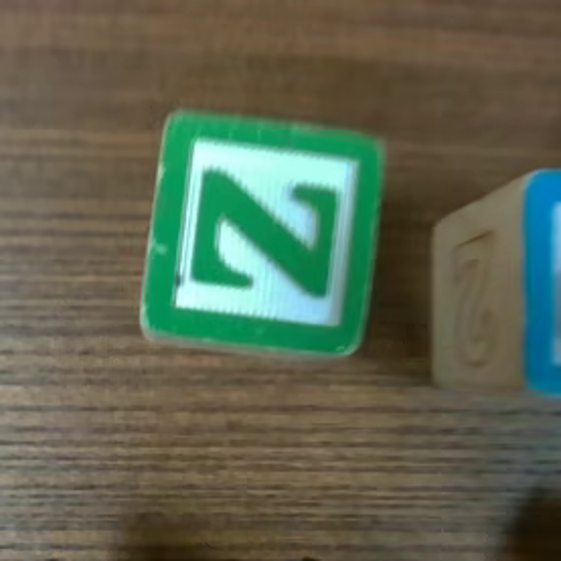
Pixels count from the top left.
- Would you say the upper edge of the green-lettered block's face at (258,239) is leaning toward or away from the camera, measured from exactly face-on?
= away from the camera
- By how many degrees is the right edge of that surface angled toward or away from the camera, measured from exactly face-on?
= 6 degrees away from the camera
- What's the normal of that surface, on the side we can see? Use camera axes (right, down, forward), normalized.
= [0.13, -0.14, -0.98]
